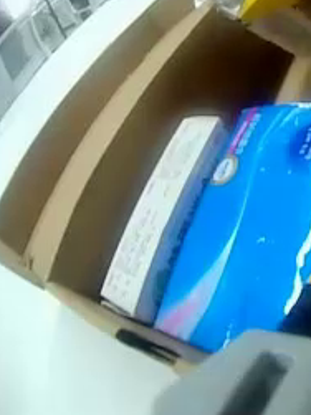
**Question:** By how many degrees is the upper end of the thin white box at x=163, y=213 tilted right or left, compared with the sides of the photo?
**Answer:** 23° right

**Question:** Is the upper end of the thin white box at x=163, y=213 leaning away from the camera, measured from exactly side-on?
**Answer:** yes

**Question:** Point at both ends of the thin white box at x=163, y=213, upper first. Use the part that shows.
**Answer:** x=212, y=114 and x=127, y=315

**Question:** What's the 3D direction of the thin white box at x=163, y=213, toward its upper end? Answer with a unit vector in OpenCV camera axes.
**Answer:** (0.44, -0.86, 0.26)

